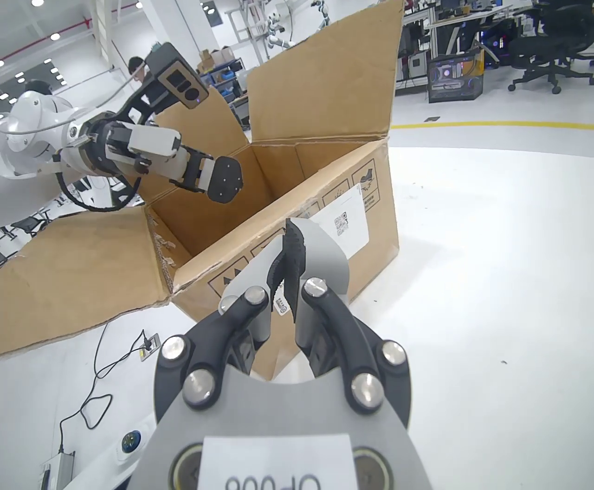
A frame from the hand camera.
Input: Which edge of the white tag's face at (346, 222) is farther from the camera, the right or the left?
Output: right
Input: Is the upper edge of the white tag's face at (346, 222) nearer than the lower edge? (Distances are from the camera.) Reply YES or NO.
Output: YES
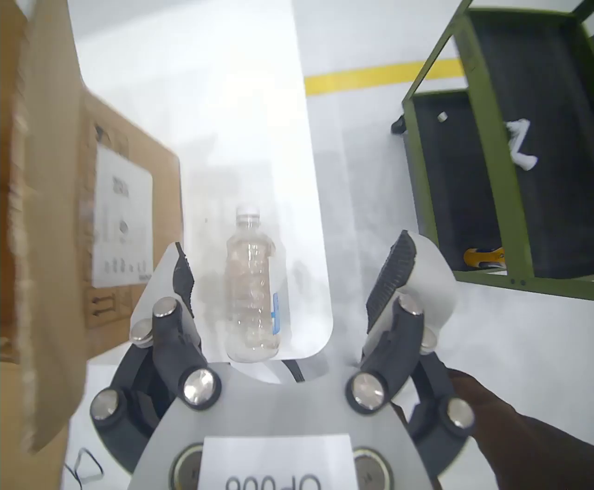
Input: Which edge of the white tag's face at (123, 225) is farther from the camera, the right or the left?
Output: right
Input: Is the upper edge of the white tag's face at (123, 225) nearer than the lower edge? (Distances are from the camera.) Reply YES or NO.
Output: NO
